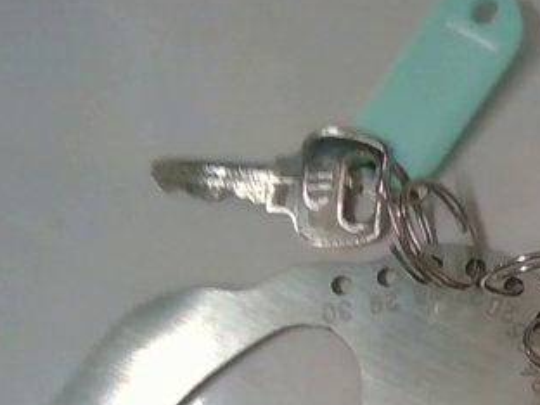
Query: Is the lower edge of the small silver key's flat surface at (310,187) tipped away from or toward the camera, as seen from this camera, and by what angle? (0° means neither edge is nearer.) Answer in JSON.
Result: {"direction": "toward", "degrees": 25}
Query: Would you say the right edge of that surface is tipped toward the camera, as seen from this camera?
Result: Yes
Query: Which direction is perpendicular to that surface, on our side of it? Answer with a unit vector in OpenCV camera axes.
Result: [-0.38, -0.38, -0.84]
